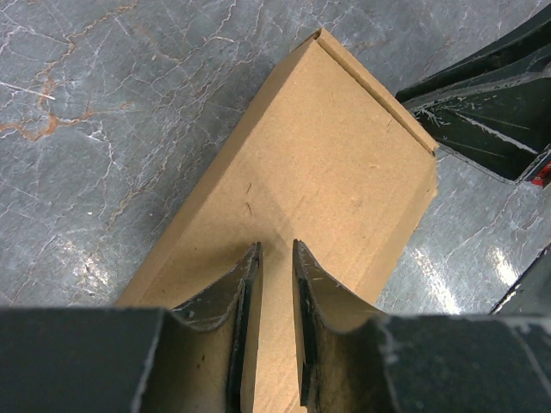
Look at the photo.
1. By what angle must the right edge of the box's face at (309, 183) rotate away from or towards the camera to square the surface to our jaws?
Turn it 21 degrees towards the camera.
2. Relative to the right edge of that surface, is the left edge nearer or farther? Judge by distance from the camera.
Nearer.
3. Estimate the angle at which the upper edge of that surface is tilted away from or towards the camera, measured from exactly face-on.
1 degree towards the camera.
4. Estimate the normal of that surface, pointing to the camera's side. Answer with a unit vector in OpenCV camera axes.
(0.35, 0.08, -0.93)
